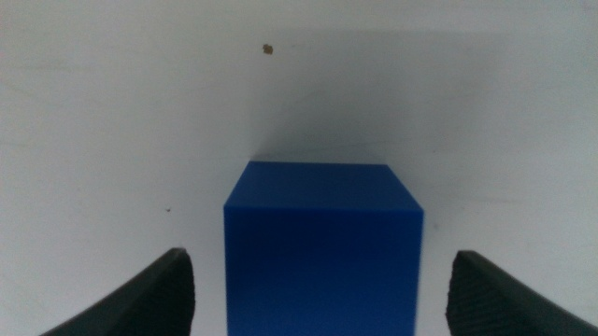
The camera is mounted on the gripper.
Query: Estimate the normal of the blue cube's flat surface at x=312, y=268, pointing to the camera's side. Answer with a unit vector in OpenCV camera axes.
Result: x=-0.04, y=0.24, z=-0.97
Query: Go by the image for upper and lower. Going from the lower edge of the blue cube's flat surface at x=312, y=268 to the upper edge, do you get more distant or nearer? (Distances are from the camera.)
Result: nearer
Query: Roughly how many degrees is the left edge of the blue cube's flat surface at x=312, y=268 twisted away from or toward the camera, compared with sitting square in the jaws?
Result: away by 2 degrees
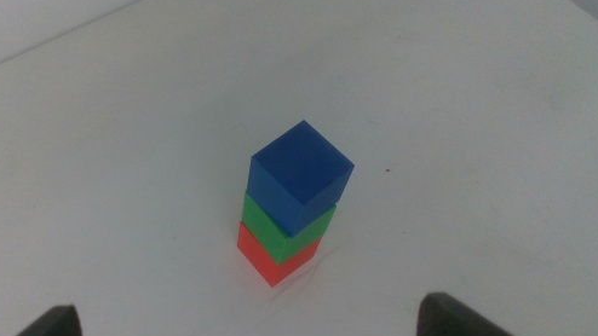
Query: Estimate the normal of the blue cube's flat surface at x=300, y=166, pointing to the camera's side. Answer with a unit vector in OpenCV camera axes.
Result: x=0.12, y=-0.51, z=-0.85
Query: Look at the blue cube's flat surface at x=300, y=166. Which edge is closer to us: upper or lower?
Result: lower
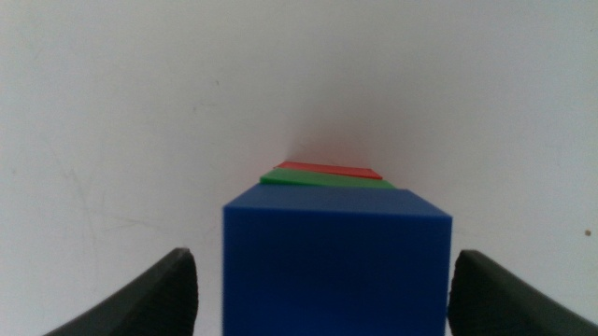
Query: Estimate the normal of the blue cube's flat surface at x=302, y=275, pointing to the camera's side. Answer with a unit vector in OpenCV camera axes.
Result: x=-0.04, y=0.06, z=-1.00
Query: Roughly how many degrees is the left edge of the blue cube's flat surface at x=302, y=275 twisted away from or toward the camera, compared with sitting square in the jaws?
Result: away by 2 degrees
